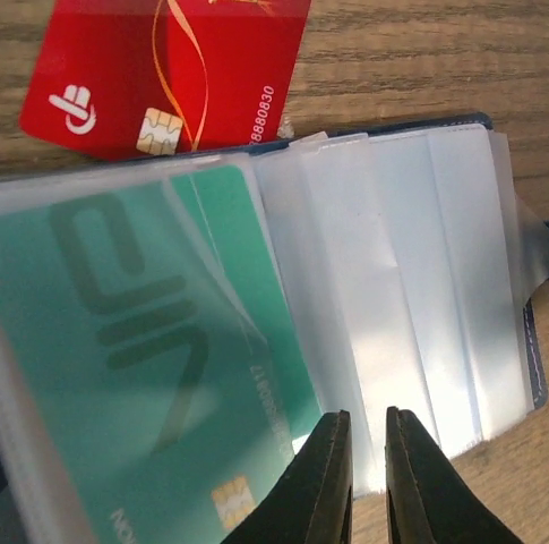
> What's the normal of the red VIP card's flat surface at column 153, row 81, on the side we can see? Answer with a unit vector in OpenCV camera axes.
x=0.25, y=-0.01, z=-0.97
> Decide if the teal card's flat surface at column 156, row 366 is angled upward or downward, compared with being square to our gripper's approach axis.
Up
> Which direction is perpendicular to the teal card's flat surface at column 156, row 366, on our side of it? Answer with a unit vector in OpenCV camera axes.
x=0.30, y=0.00, z=-0.96
